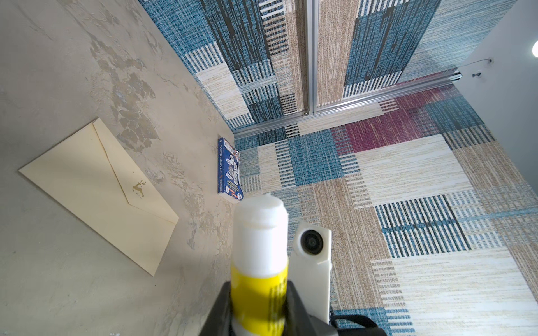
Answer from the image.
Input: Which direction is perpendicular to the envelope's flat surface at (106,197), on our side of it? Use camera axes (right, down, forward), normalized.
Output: [0.97, -0.19, -0.16]
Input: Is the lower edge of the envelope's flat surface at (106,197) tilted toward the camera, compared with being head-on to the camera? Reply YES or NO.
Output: YES
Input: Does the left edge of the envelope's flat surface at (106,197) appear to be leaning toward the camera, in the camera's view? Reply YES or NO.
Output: YES
